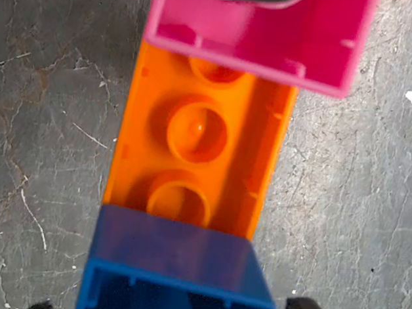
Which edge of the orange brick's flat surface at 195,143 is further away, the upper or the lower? the lower edge
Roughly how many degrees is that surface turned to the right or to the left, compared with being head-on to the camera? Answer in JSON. {"direction": "right", "degrees": 5}
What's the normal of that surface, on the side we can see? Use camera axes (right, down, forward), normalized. [0.10, 0.37, -0.93]
